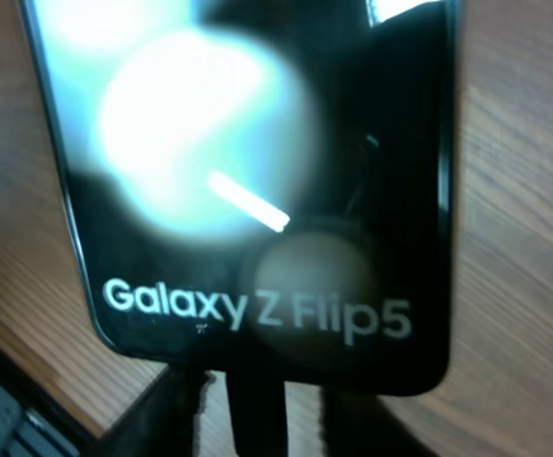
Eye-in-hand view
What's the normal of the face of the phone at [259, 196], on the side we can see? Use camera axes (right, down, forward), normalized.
(-0.30, 0.29, -0.91)
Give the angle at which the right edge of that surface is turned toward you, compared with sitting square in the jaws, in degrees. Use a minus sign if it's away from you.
18
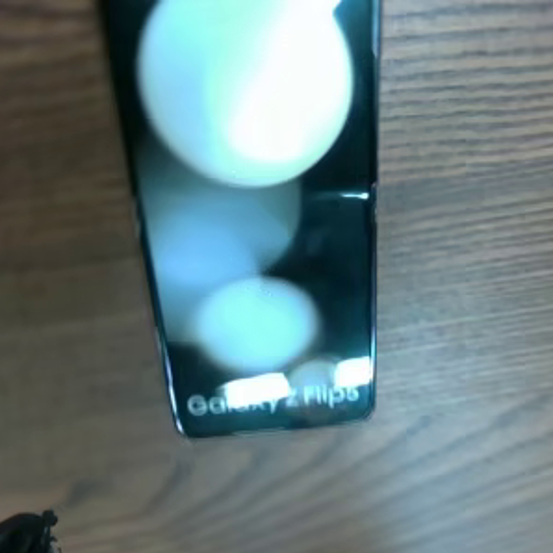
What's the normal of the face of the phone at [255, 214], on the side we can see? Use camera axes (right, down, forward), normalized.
(0.04, 0.39, -0.92)
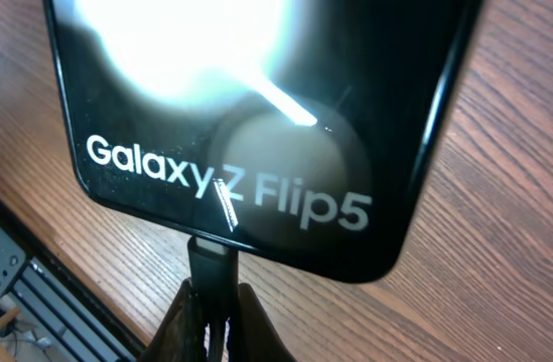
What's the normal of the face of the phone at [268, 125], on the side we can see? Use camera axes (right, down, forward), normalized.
(-0.24, 0.39, -0.89)
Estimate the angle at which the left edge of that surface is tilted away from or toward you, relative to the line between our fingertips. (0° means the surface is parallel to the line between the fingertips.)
21° away
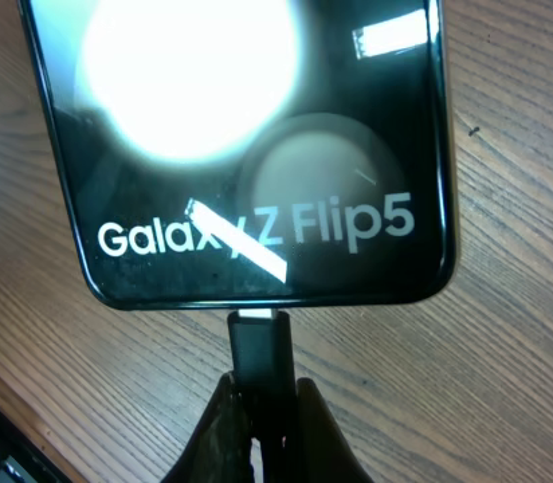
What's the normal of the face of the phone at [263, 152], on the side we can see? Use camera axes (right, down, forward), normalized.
(-0.24, 0.24, -0.94)
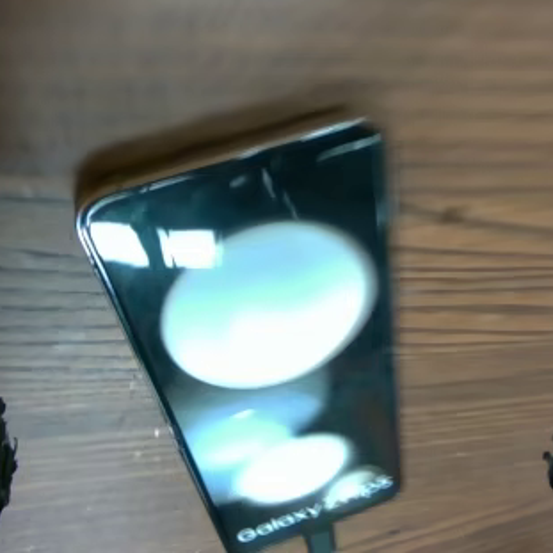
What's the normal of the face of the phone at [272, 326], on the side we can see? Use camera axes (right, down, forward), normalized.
(0.27, 0.59, -0.76)
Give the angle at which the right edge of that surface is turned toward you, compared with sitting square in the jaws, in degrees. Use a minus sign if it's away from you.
-17
